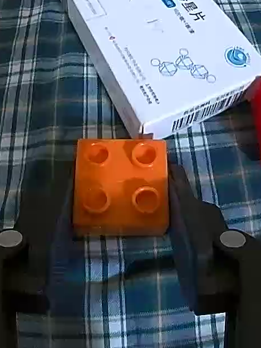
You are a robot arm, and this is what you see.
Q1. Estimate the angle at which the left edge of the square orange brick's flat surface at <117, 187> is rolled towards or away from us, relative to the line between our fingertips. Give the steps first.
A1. Normal (right, down, forward): x=0.01, y=-0.17, z=-0.98
Line between the fingertips: x=1.00, y=0.00, z=0.05
Result: 2° away

